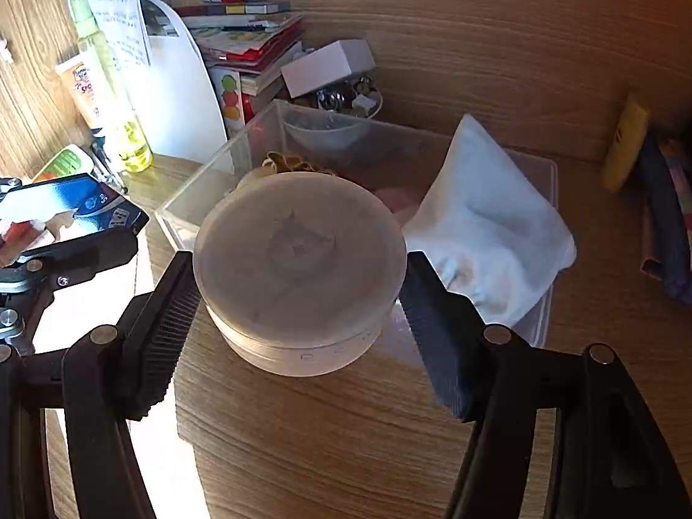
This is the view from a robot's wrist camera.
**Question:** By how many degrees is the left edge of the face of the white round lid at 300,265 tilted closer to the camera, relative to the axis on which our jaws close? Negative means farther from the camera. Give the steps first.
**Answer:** Normal (right, down, forward): x=0.07, y=-0.53, z=-0.85
Line between the fingertips: x=0.99, y=-0.01, z=0.13
Result: -2

